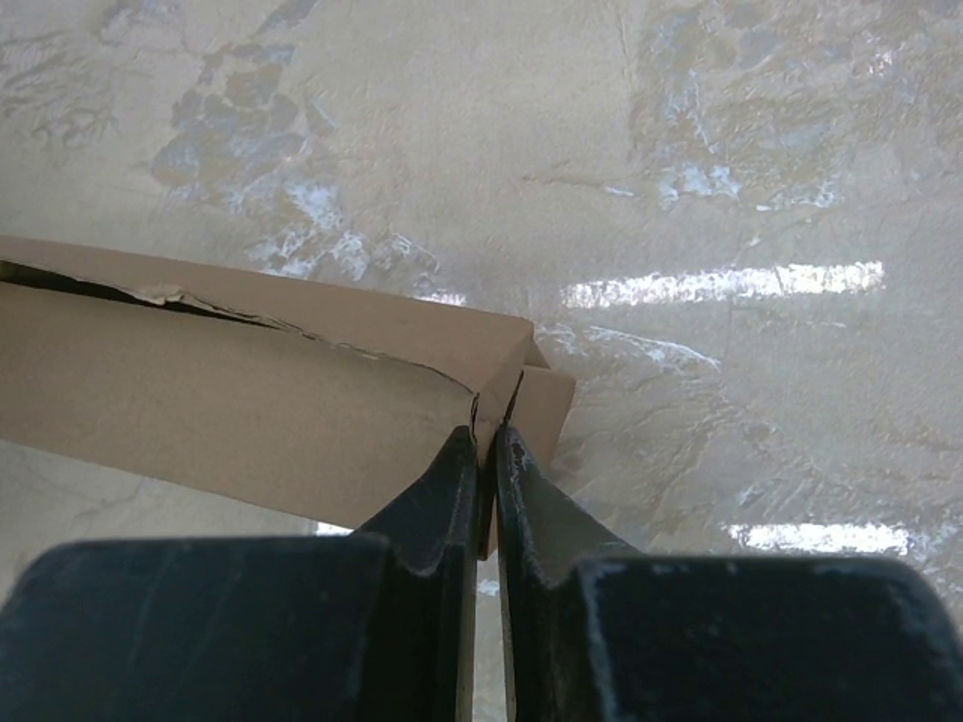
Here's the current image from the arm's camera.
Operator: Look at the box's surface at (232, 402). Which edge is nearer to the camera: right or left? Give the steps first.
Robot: Normal (right, down, forward): (-0.24, -0.12, -0.96)
Result: the right edge
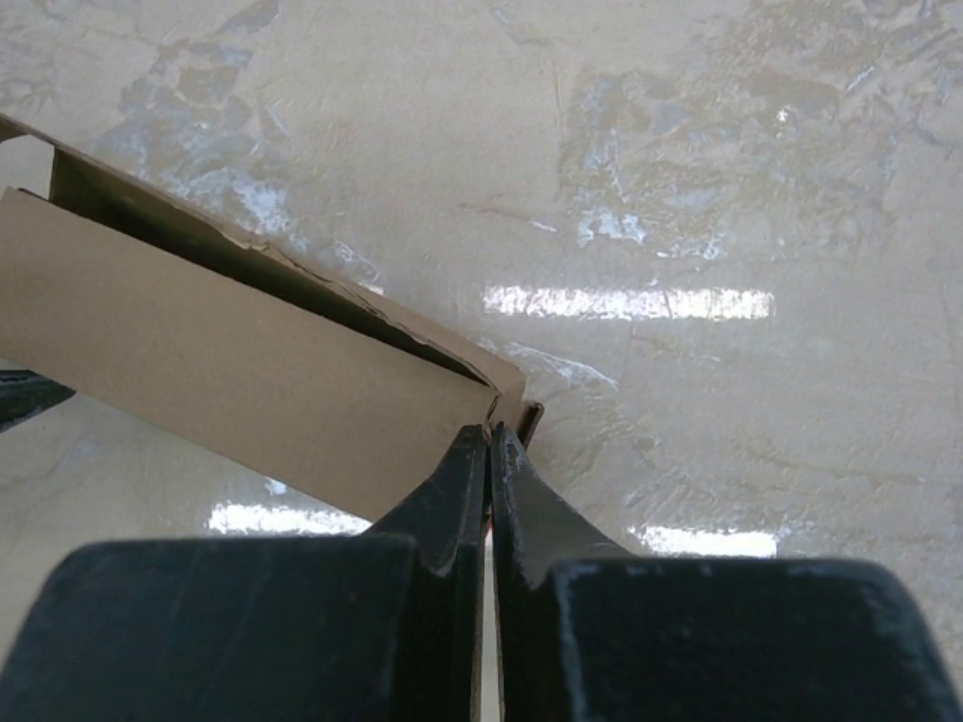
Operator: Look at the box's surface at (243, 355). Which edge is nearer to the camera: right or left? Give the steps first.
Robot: Normal (right, down, forward): (-0.08, -0.12, -0.99)
Result: the right edge
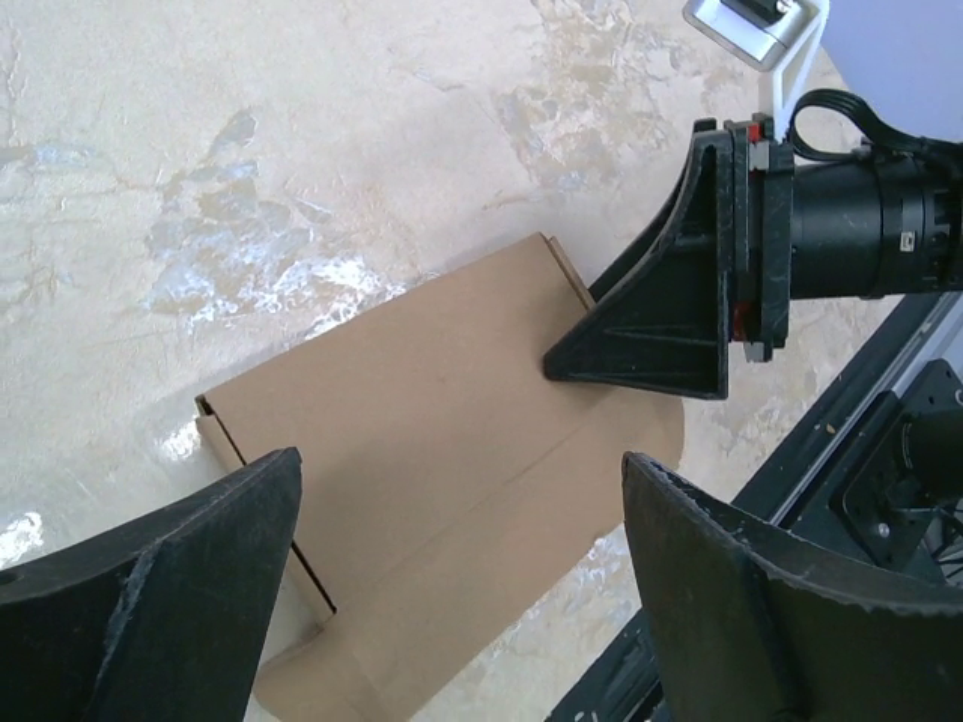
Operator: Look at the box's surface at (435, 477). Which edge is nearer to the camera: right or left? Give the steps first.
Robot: Normal (right, down, forward): (0.39, -0.23, -0.89)
Result: the left edge
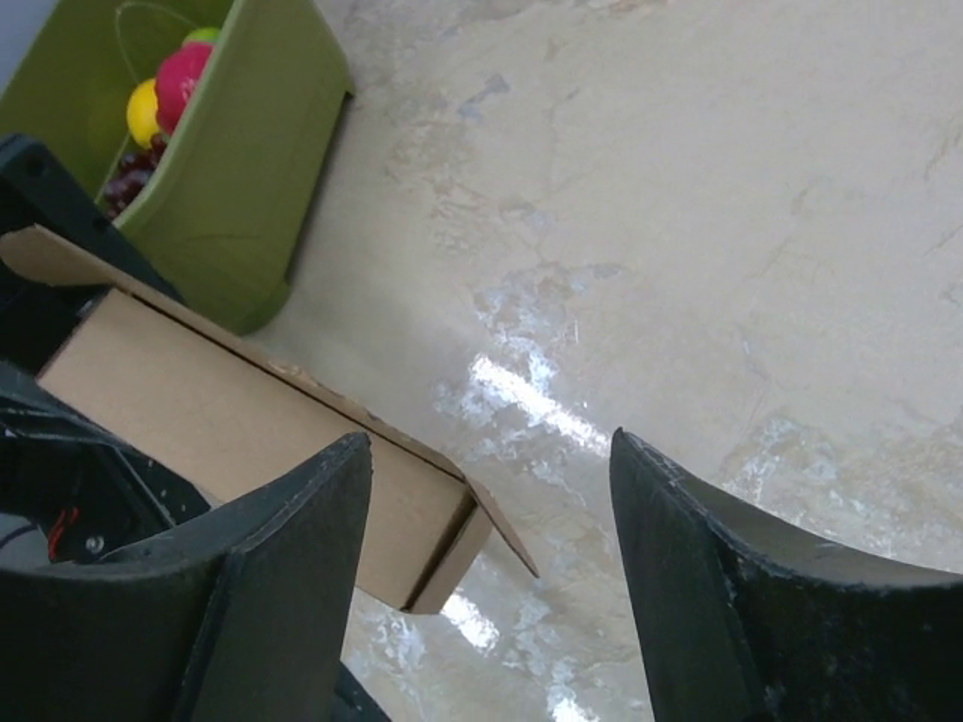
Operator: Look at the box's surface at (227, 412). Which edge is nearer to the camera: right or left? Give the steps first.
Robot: Normal (right, down, forward): (-0.07, -0.35, -0.94)
Result: the right edge
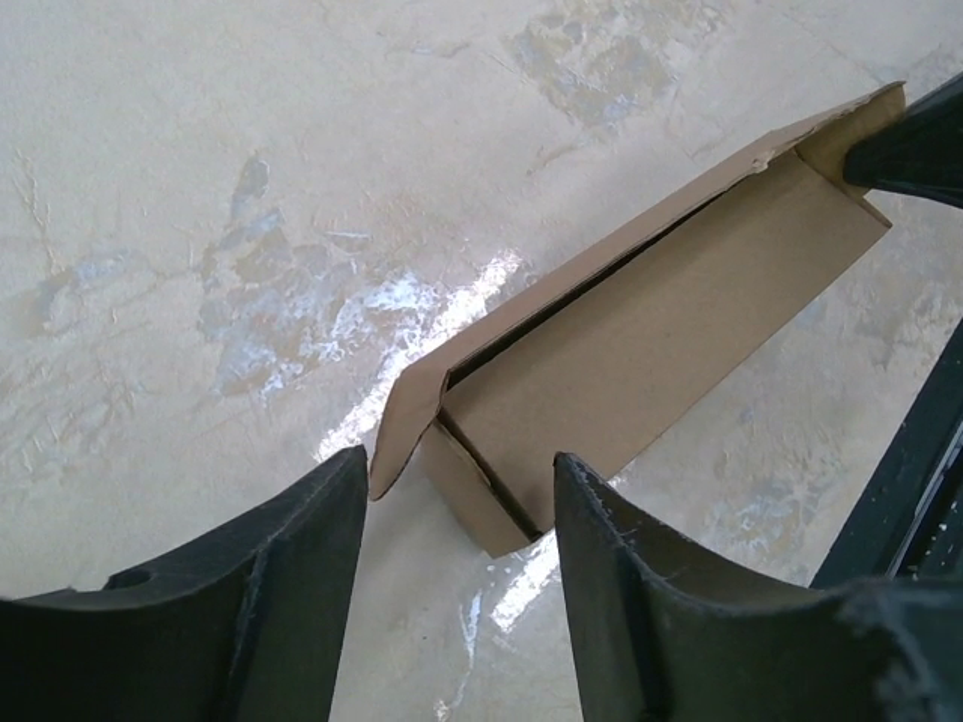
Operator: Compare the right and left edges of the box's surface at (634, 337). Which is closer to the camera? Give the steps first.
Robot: Normal (right, down, forward): (0.16, -0.27, -0.95)
Result: the left edge
